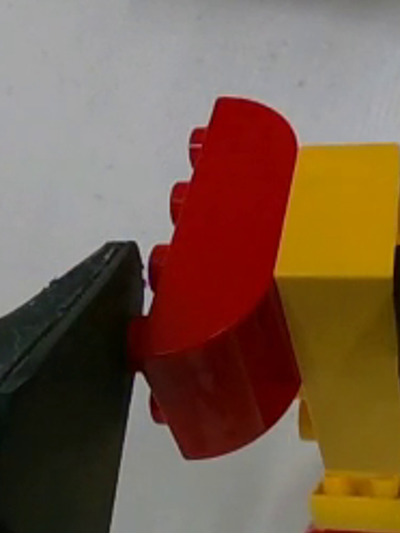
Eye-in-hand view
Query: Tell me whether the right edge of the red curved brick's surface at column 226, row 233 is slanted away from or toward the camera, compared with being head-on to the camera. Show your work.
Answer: Normal (right, down, forward): (-0.22, -0.64, -0.74)
Result: Toward the camera
